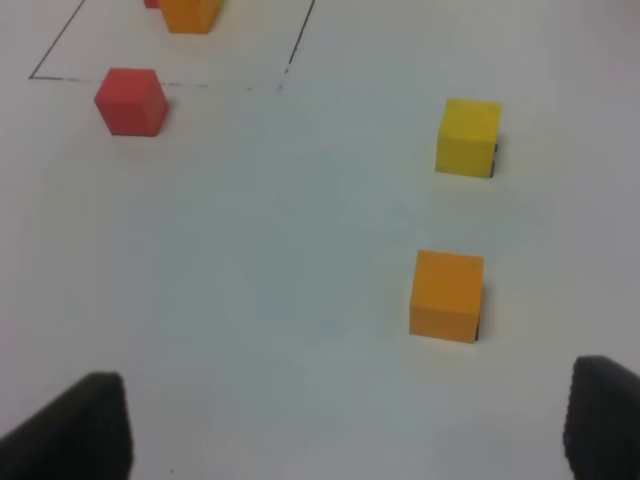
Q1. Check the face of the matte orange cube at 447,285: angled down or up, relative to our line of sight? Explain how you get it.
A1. Normal (right, down, forward): x=-0.12, y=-0.57, z=-0.82
Result: up

